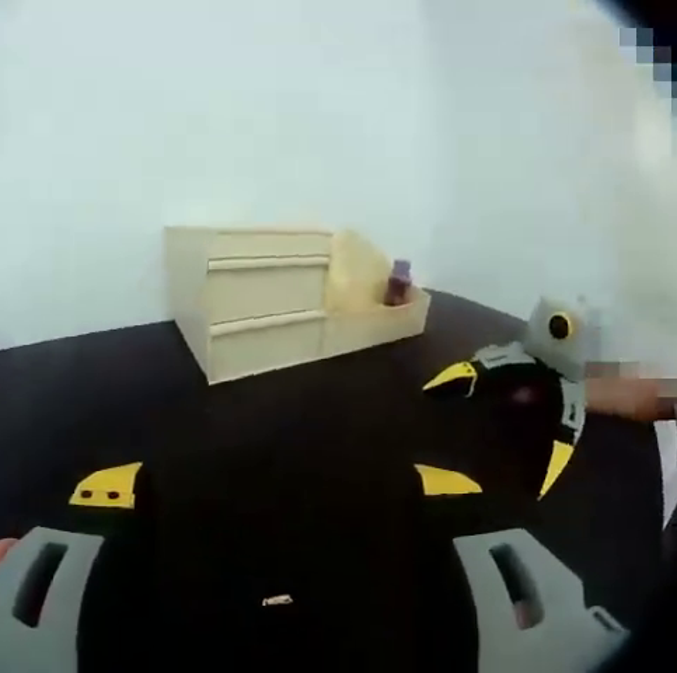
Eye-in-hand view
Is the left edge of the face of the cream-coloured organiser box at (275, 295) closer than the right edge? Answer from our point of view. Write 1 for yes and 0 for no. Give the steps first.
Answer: Normal (right, down, forward): [0.62, 0.38, -0.68]
Result: 1
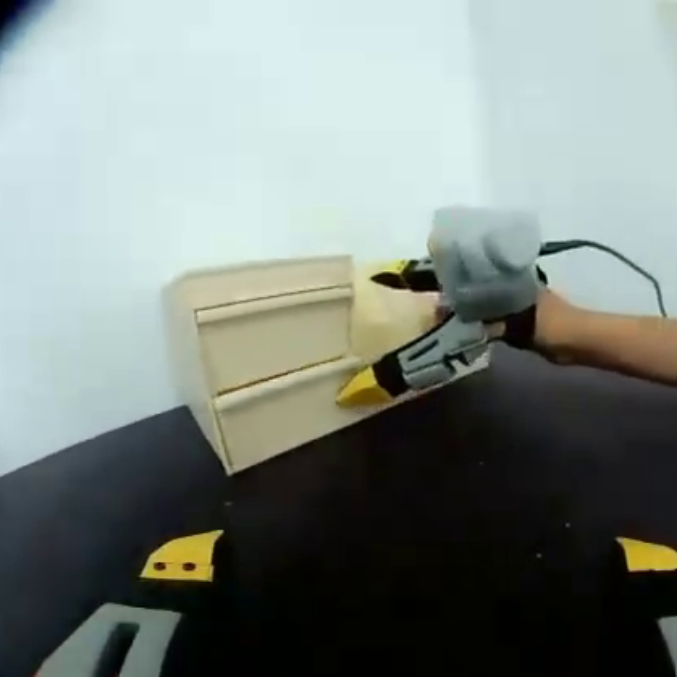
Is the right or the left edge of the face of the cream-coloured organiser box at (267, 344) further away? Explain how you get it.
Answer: Normal (right, down, forward): [0.56, 0.13, -0.82]
Result: Right.
